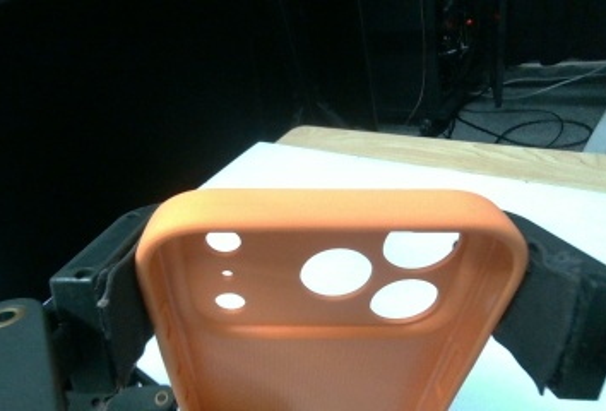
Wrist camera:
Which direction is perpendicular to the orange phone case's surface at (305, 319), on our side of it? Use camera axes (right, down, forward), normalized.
(0.03, 0.53, -0.85)
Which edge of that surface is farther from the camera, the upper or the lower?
the lower edge
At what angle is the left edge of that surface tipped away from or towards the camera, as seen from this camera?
towards the camera by 2 degrees
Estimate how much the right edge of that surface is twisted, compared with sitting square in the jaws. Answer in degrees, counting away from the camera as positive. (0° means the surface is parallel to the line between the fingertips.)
-2
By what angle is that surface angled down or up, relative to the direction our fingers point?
down by 14 degrees
